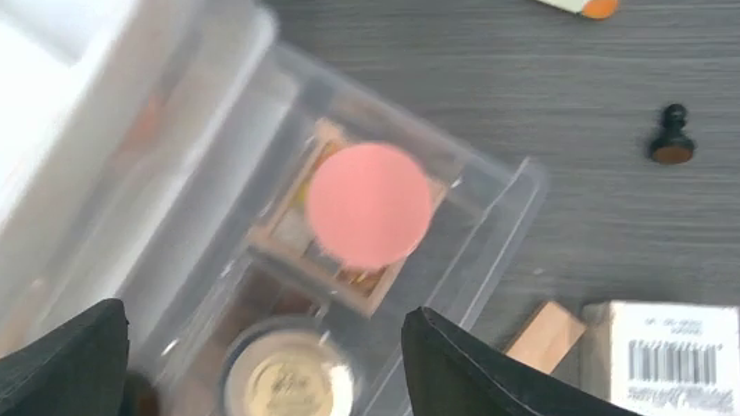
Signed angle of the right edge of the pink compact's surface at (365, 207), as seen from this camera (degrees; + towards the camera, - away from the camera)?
2
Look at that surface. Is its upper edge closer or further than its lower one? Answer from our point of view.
Further
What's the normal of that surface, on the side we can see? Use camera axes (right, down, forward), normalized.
[-0.03, -0.16, -0.99]
